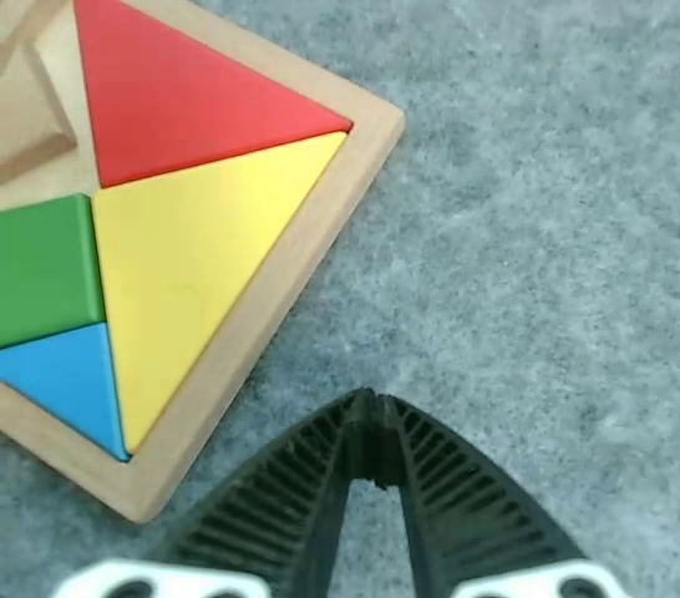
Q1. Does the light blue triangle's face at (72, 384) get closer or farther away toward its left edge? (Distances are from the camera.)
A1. Farther away

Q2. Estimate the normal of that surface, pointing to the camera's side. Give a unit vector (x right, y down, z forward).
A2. (-0.16, -0.21, -0.96)

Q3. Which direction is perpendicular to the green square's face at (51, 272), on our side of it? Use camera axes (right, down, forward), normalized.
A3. (-0.15, -0.23, -0.96)

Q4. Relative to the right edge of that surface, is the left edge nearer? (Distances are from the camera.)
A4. No

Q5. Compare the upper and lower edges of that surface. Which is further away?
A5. Upper

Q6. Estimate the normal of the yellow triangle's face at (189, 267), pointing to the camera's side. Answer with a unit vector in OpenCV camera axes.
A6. (-0.15, -0.23, -0.96)

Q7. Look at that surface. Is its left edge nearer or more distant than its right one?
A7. More distant

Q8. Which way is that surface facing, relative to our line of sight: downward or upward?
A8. Up

